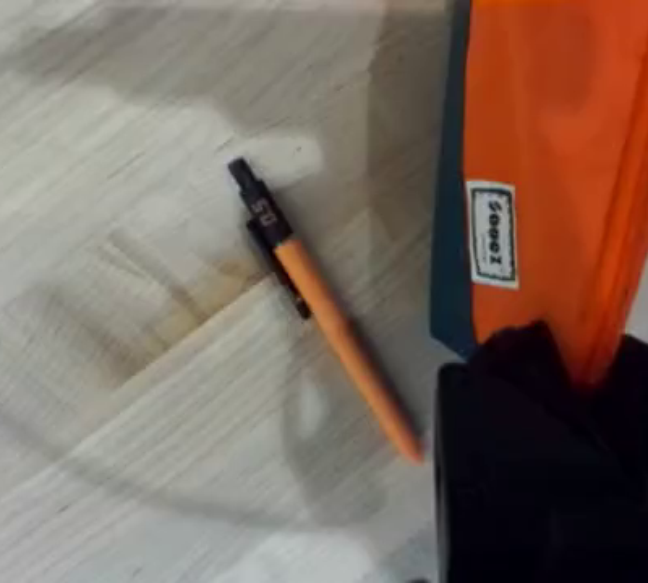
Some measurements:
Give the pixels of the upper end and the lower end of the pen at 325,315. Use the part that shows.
227,164 and 419,461
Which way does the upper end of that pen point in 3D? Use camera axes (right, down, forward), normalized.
(-0.51, -0.82, -0.25)
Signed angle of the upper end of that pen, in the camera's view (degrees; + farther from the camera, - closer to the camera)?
-18
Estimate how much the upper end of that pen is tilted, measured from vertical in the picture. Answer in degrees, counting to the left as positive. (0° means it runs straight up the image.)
33
